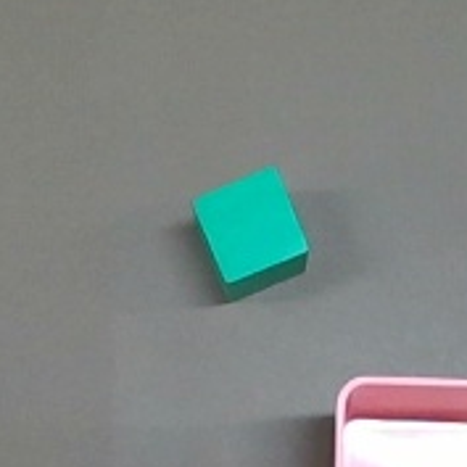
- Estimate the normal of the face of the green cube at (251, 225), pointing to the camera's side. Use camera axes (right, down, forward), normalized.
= [-0.08, -0.16, -0.98]
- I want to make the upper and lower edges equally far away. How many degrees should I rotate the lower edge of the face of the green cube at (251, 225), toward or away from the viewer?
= turn it 10° away from the viewer
